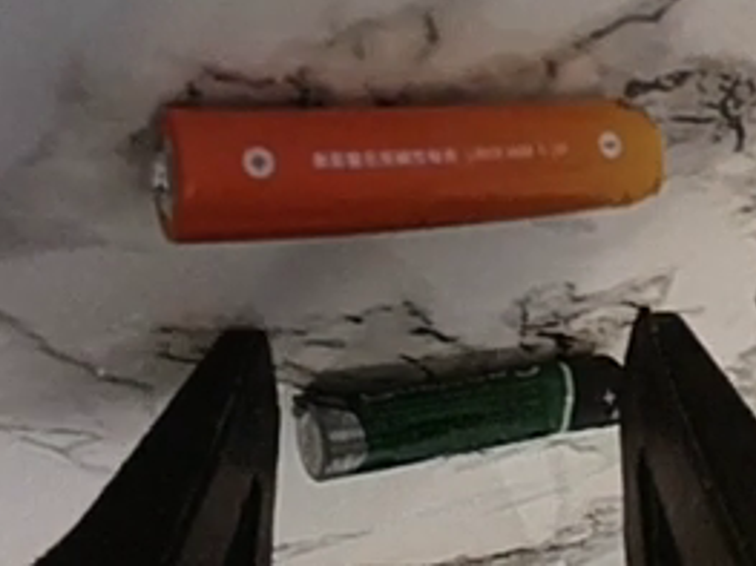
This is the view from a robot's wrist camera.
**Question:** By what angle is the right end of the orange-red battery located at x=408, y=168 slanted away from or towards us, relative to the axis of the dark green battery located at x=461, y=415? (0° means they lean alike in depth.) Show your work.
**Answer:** Ends: right x=661, y=144; left x=153, y=180
Axis, left to right (right, down, forward): x=0.91, y=-0.11, z=0.39
Other ends: right x=623, y=383; left x=297, y=438
Other axis, left to right: x=0.91, y=-0.07, z=0.41
Result: Towards us by 1 deg.

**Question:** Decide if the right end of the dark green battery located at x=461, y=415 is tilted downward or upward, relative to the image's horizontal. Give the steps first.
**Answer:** Ends: right x=623, y=383; left x=297, y=438
Result: Upward.

